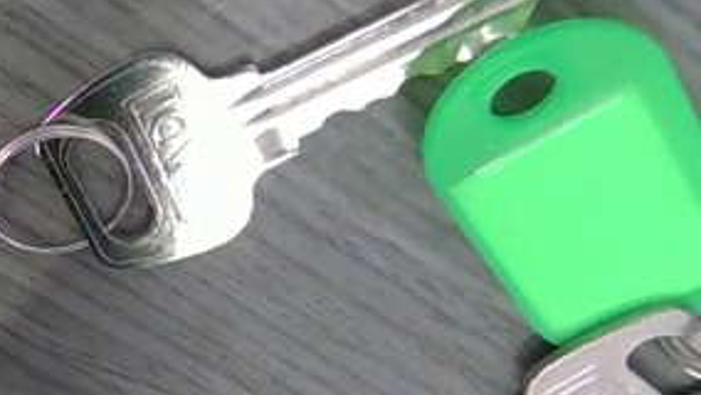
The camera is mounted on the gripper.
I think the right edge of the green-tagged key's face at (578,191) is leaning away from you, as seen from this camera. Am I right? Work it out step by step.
Normal (right, down, forward): (0.22, 0.59, -0.77)
Result: Yes
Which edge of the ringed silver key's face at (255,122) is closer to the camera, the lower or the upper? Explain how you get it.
Normal (right, down, forward): (0.23, 0.42, -0.88)
Result: Upper
